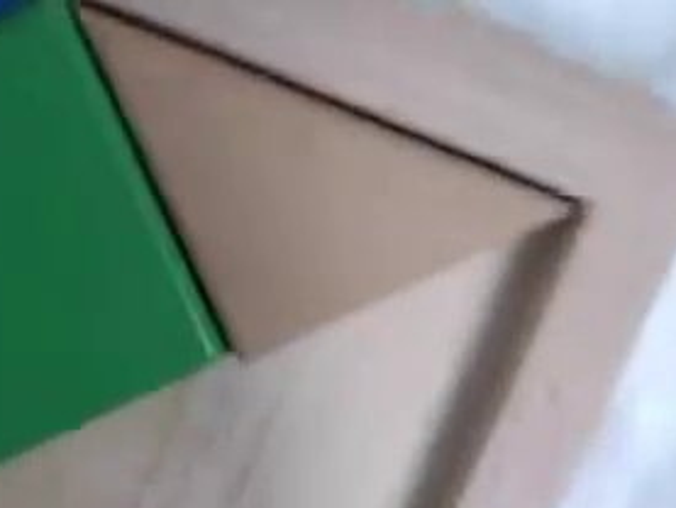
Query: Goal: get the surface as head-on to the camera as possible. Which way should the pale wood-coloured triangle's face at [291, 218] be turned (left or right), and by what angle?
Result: turn it 9° left
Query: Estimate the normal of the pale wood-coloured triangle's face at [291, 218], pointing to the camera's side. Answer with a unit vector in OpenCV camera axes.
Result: x=0.19, y=0.01, z=-0.98
